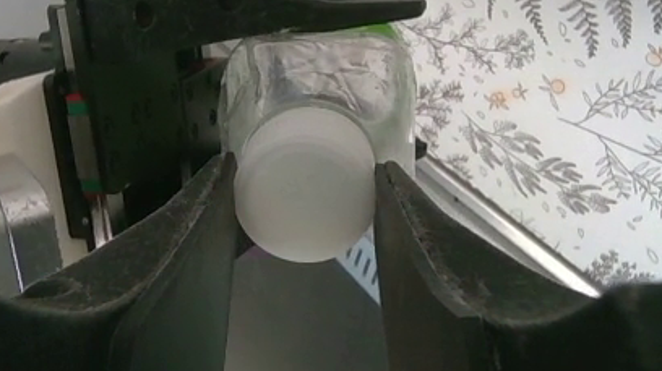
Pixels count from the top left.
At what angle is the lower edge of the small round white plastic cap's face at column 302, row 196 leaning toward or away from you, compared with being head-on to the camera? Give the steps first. Normal (right, down, forward): x=0.07, y=0.44, z=-0.90
Result: 27 degrees away from me
